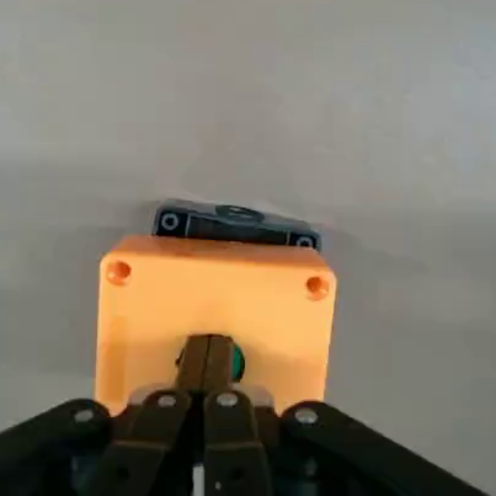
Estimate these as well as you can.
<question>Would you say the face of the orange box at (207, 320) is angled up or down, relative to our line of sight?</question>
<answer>Down.</answer>
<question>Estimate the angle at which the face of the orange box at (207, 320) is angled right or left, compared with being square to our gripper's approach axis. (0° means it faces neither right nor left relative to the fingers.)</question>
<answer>3 degrees right.</answer>
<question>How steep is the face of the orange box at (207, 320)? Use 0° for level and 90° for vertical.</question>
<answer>1 degree.</answer>
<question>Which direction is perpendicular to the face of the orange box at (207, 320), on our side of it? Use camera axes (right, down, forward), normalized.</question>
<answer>(0.07, 0.21, -0.98)</answer>
